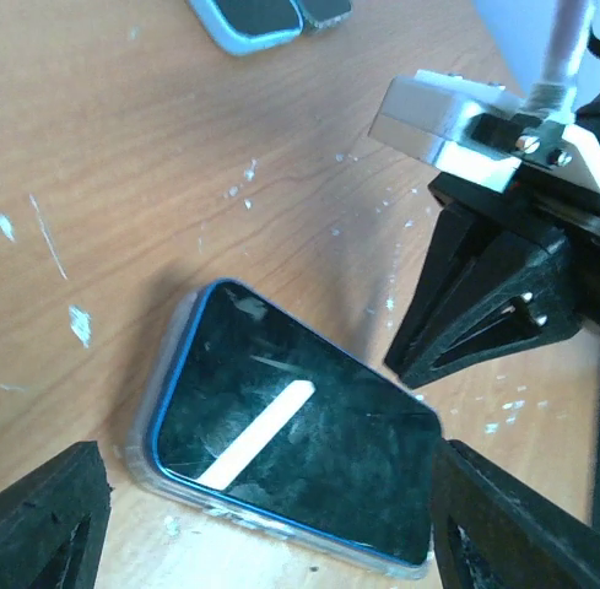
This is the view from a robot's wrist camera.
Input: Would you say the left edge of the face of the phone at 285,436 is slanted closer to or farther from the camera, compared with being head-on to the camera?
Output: closer
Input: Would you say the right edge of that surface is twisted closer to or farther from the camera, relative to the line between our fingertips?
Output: farther
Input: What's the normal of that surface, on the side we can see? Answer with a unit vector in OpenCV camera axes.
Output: x=0.68, y=-0.26, z=-0.69
